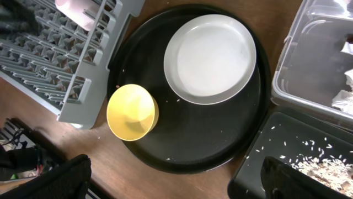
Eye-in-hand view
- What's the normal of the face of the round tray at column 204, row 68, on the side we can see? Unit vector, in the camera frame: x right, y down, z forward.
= [-0.34, -0.10, -0.94]
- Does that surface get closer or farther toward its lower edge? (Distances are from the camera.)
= Closer
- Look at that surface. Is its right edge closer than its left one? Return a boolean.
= True
